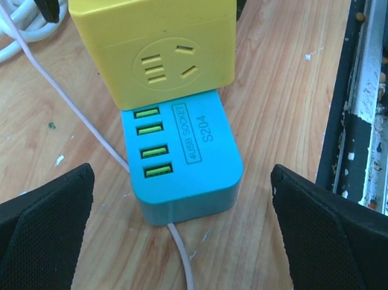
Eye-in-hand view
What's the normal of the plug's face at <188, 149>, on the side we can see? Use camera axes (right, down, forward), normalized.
[-0.03, -0.45, -0.89]

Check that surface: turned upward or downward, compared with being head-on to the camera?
Up.

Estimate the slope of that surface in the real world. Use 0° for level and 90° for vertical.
2 degrees.

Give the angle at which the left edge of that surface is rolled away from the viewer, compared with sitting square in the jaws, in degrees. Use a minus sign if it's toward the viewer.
4

